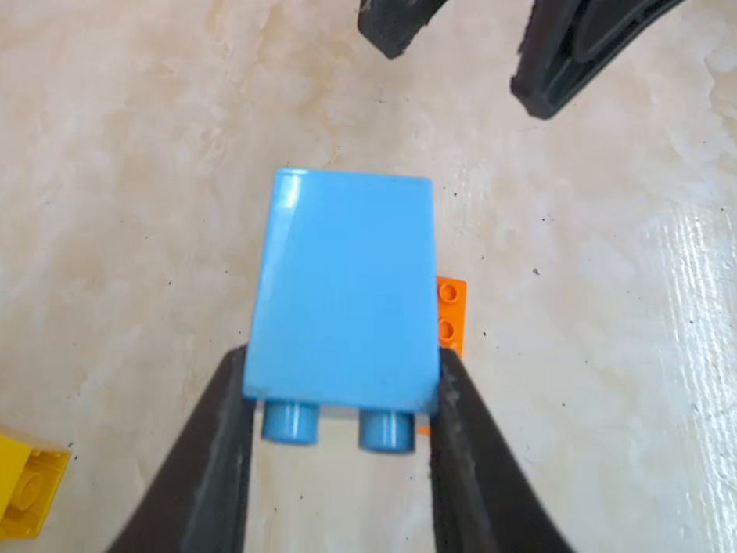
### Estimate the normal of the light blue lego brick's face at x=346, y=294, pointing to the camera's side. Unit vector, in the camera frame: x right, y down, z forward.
x=0.06, y=-0.30, z=-0.95

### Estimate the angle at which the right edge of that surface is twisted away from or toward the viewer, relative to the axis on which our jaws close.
away from the viewer by 1 degree

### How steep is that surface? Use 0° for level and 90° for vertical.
11 degrees

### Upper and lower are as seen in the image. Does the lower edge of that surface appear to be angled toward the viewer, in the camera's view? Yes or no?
yes

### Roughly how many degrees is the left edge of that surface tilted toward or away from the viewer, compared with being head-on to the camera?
toward the viewer by 1 degree

